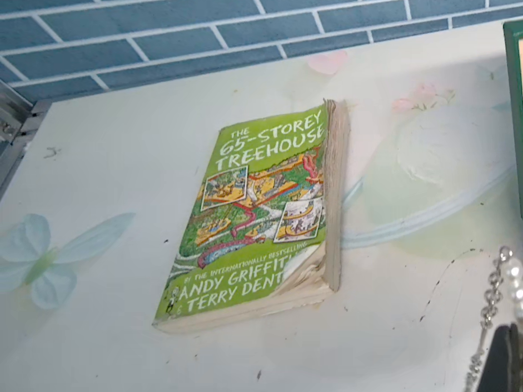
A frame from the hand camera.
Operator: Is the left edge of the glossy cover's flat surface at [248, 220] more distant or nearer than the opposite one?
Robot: more distant
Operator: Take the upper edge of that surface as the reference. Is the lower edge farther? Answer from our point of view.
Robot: nope
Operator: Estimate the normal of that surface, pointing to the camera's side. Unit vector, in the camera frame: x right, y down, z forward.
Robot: x=-0.47, y=-0.54, z=-0.70
